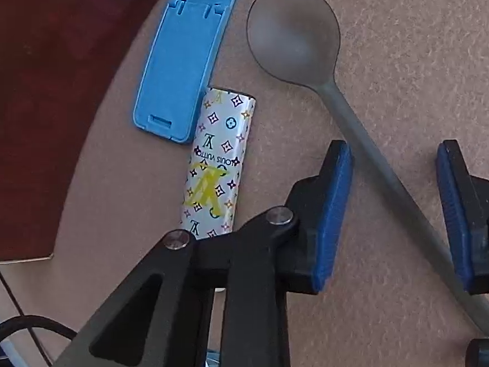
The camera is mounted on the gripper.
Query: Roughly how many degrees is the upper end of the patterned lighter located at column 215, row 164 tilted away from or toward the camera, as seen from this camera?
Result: 5° toward the camera
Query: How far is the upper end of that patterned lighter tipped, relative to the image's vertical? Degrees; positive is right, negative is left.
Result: 9
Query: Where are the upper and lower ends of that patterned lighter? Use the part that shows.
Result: column 229, row 89 and column 206, row 240
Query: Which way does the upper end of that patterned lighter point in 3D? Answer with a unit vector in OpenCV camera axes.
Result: x=0.17, y=-0.98, z=-0.12
